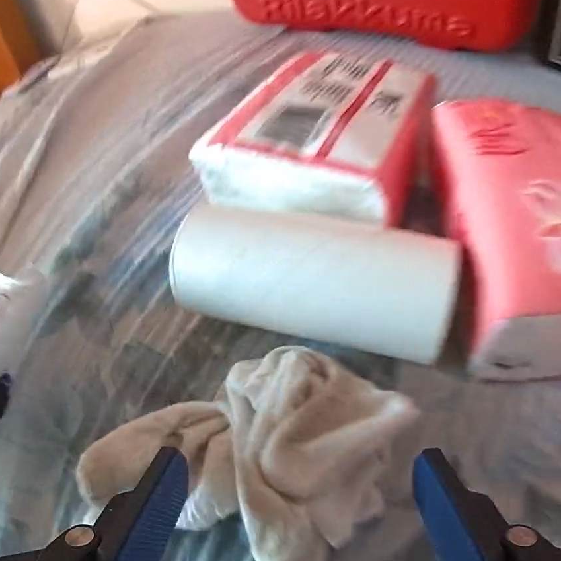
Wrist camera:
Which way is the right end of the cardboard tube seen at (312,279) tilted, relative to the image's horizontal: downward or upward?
down
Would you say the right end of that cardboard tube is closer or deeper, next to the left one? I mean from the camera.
closer
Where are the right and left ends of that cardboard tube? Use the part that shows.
(453,309) and (171,254)
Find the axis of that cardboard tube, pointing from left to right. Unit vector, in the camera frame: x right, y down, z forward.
x=0.96, y=0.18, z=-0.22
